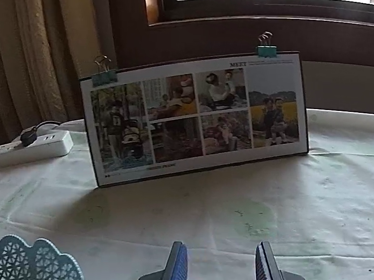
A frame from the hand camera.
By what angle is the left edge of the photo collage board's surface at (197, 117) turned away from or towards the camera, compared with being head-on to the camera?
6 deg towards the camera.
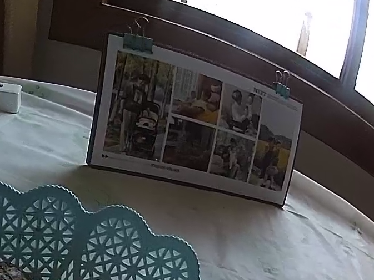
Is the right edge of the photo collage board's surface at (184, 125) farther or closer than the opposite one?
Farther.
